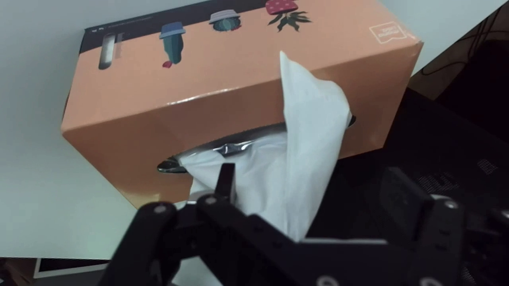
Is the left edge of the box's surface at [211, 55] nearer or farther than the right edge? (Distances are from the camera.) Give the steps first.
Normal (right, down, forward): x=-0.11, y=-0.60, z=-0.80
Result: farther
